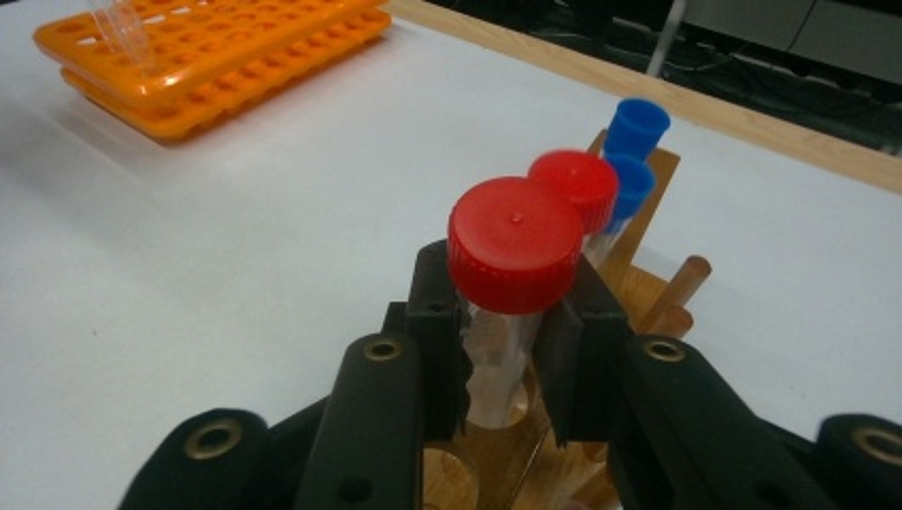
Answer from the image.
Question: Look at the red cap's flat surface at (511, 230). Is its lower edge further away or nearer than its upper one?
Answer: nearer

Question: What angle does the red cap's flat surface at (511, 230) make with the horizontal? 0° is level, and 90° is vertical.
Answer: 8°

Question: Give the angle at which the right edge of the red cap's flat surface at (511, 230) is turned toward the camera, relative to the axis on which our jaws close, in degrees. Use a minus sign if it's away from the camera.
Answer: 1

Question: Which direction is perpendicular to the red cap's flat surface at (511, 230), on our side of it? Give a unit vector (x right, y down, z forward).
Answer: (-0.01, -0.56, -0.83)

